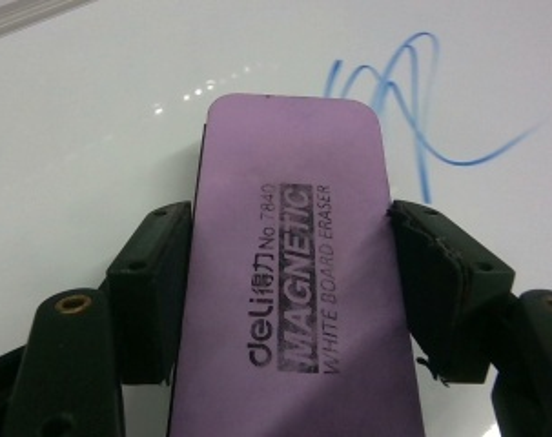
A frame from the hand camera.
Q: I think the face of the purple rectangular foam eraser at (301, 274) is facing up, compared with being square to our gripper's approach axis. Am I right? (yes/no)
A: Yes
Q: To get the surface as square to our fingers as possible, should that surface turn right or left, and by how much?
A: Turn it 3 degrees left
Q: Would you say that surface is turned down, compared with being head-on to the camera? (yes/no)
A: No
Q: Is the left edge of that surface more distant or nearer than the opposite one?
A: Nearer
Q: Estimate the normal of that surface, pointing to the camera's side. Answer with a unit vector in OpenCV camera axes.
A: (0.09, -0.44, -0.90)
